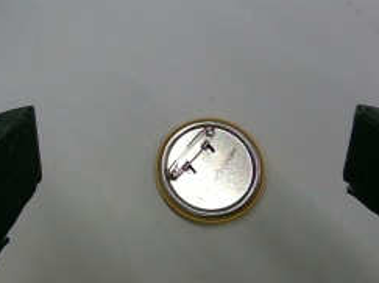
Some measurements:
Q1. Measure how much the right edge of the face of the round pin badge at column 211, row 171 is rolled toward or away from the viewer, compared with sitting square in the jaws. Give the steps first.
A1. Normal (right, down, forward): (0.01, -0.39, -0.92)
Line between the fingertips: (1.00, 0.00, 0.09)
Result: toward the viewer by 4 degrees

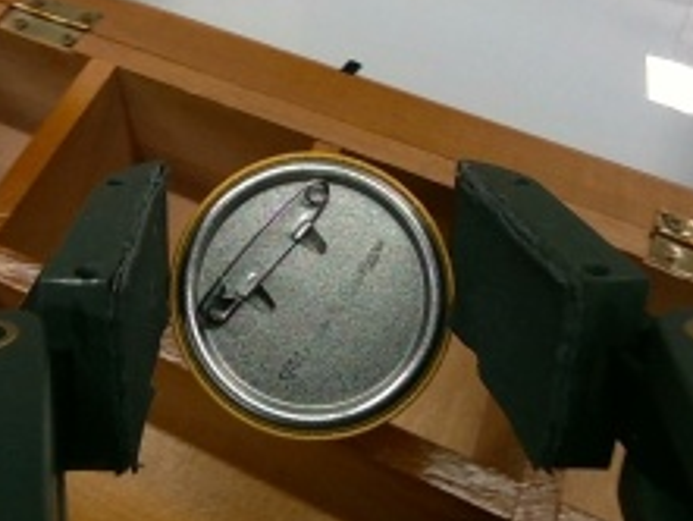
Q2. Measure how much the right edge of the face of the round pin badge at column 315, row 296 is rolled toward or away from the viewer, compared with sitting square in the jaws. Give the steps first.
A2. Normal (right, down, forward): (0.11, -0.27, -0.96)
Line between the fingertips: (0.99, 0.00, 0.14)
Result: toward the viewer by 1 degree

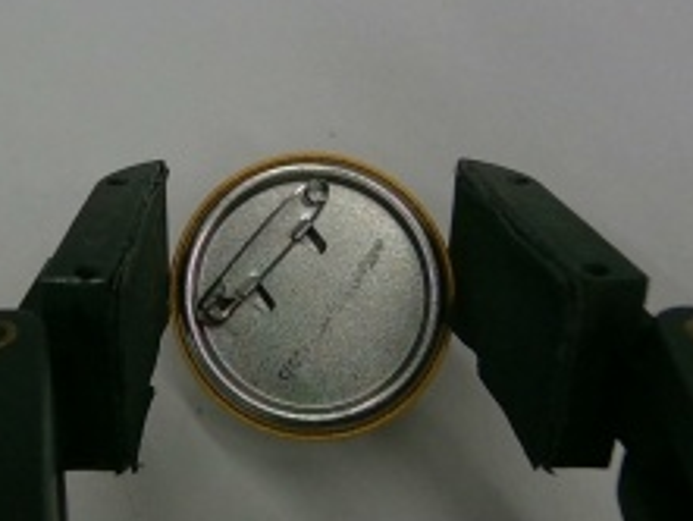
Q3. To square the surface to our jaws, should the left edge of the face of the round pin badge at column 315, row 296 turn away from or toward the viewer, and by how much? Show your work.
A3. Normal (right, down, forward): (0.07, -0.15, -0.99)
Line between the fingertips: (0.99, 0.00, 0.14)
Result: turn it toward the viewer by 4 degrees

